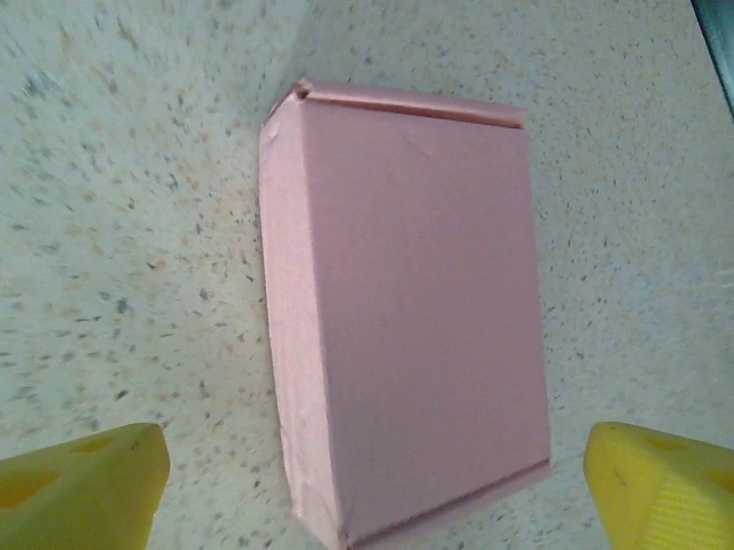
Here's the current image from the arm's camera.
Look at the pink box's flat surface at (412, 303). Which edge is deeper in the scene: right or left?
the right edge

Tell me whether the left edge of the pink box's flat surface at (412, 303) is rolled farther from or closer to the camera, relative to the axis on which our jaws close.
closer to the camera

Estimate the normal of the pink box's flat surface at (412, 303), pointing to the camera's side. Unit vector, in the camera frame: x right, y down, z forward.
[0.50, -0.04, -0.87]

